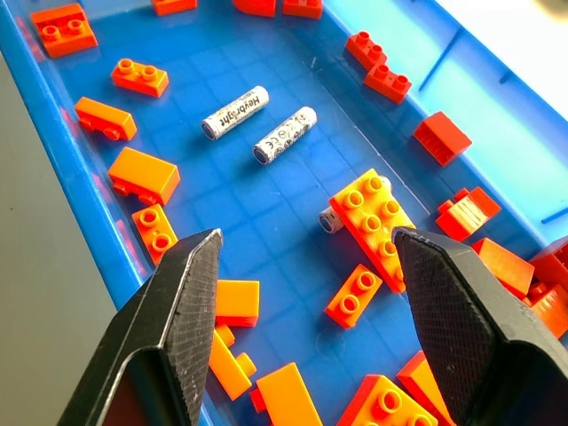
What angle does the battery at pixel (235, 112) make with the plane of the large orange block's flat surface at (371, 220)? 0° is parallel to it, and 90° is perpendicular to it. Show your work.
Ends: left (204, 133); right (267, 91)
Axis, right to left (right, down, forward): (-0.67, 0.60, -0.44)
Other normal: (0.12, -0.27, -0.96)
Result: 10°

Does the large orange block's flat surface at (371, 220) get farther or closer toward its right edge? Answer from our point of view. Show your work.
Normal (right, down, forward): (0.12, -0.27, -0.96)
Result: farther

